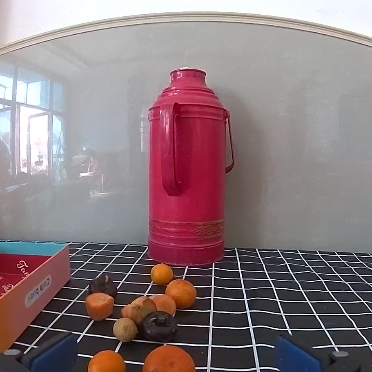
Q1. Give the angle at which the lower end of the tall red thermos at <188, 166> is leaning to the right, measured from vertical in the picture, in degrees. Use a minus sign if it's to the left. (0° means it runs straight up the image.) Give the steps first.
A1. Ends: lower <184, 265>; upper <192, 68>
Result: -3

